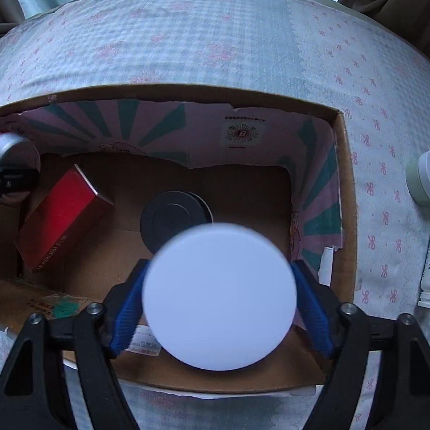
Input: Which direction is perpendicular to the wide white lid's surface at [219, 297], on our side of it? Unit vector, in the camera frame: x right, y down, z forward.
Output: [-0.03, -0.23, -0.97]
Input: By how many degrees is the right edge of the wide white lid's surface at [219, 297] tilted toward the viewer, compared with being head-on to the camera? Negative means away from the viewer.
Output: 1
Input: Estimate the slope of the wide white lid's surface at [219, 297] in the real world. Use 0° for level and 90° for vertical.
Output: 5 degrees
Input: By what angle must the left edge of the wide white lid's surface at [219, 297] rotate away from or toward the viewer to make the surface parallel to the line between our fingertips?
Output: turn it 1 degree toward the viewer
